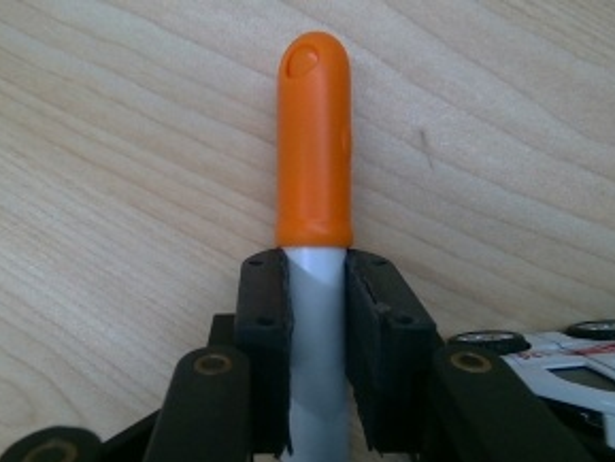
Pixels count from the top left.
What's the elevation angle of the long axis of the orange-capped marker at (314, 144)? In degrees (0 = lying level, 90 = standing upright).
3 degrees.
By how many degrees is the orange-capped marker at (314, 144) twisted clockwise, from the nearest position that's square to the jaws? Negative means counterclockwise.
0
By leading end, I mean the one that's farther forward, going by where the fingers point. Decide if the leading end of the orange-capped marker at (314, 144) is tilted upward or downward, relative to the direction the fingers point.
Up.
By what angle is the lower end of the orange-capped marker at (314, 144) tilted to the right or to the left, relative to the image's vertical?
1 degree left.
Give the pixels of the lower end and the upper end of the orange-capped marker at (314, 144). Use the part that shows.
(313, 246) and (316, 32)
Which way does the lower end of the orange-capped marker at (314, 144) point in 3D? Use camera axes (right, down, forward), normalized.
[-0.01, 1.00, -0.01]
